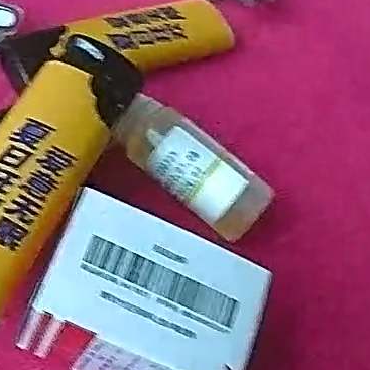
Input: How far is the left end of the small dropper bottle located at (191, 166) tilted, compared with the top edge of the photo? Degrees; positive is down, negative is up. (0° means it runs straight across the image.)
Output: -40
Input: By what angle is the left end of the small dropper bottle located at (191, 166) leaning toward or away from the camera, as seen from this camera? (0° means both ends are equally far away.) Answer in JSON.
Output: {"direction": "away", "degrees": 5}
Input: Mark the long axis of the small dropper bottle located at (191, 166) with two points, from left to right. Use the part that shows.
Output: (125, 113) and (255, 222)
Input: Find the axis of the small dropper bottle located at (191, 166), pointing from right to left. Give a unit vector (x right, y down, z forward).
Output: (-0.76, -0.65, 0.07)
